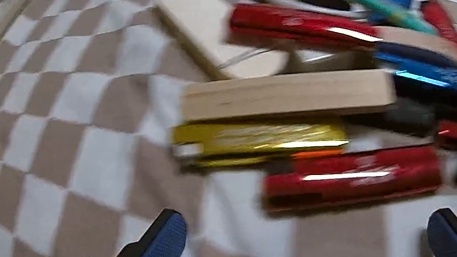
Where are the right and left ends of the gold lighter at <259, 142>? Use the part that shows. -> <347, 136> and <172, 148>
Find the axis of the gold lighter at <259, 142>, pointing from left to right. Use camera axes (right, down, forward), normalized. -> [0.98, -0.07, -0.19]
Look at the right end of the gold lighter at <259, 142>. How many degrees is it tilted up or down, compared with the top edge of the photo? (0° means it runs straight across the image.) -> Up by 4°
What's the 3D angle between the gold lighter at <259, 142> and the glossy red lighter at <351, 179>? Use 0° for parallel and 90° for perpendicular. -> 4°
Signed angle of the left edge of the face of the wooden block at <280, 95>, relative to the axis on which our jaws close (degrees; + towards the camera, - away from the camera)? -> -2
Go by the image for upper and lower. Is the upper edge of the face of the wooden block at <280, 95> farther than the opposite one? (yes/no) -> Yes
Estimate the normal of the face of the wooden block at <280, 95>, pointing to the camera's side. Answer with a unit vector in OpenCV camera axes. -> [-0.26, -0.30, -0.92]
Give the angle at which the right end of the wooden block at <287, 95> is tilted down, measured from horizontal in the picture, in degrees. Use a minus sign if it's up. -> -4
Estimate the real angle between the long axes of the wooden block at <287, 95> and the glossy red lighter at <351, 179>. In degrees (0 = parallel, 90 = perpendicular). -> 7°
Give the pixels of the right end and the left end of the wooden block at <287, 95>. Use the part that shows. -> <395, 89> and <181, 105>
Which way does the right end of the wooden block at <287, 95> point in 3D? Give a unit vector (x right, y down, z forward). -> [0.97, -0.07, -0.25]
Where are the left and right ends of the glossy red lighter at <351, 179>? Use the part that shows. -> <263, 192> and <438, 162>
